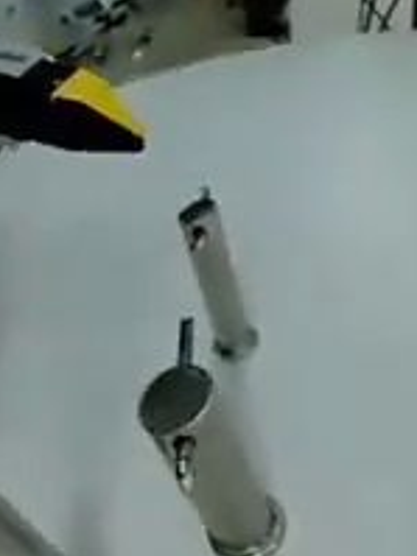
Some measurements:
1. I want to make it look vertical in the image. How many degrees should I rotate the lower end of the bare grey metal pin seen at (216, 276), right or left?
Turn it 16° left
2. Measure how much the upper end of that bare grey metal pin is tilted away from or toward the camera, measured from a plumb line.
0°
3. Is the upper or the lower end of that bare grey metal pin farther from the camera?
Lower
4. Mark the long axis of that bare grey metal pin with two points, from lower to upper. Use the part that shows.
(242, 358) and (193, 192)
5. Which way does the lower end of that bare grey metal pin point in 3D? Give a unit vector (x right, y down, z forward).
[0.27, 0.76, 0.59]
